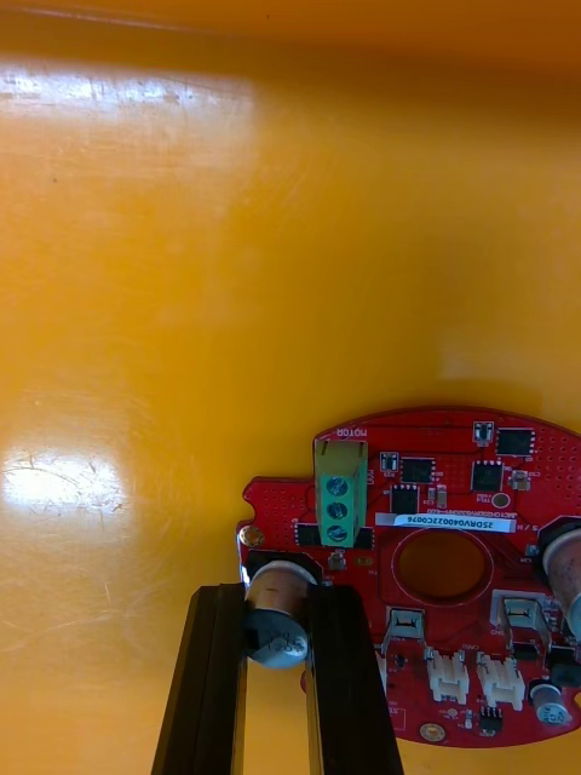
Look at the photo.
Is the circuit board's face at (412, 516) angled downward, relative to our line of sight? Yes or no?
Yes
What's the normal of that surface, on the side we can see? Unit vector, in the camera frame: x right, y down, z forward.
(-0.10, 0.27, -0.96)
